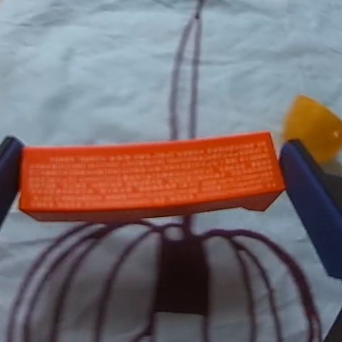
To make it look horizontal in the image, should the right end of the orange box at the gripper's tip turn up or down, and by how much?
Turn it 6 deg down
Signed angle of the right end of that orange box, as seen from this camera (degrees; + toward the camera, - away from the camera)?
-4
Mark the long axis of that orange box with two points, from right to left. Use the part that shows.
x=281, y=162 and x=19, y=188
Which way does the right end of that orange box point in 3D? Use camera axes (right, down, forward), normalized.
(0.99, -0.11, 0.12)
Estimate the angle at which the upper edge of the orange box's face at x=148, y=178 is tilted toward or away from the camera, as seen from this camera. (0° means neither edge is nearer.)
17 deg away
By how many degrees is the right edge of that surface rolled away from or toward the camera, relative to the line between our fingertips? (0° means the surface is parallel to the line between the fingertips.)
1 deg away
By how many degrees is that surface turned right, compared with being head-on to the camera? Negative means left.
1
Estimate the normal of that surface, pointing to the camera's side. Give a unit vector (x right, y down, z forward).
(0.08, -0.31, -0.95)
